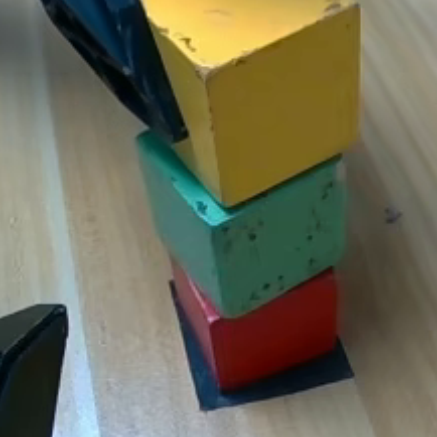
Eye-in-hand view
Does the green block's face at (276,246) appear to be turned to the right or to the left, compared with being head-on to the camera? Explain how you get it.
Normal (right, down, forward): (0.48, 0.55, -0.68)
Result: right
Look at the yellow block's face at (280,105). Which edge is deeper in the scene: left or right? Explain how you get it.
Normal (right, down, forward): (0.45, 0.51, -0.74)
Result: right
